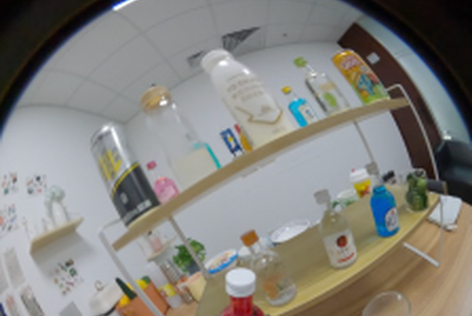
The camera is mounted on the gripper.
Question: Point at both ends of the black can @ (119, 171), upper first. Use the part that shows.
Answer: (102, 127) and (142, 215)

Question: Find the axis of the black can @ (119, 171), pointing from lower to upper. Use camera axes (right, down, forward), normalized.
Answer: x=-0.49, y=-0.86, z=0.13

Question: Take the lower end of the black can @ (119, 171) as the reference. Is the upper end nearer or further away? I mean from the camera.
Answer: further away

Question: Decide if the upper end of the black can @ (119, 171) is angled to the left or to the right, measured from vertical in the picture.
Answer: to the left

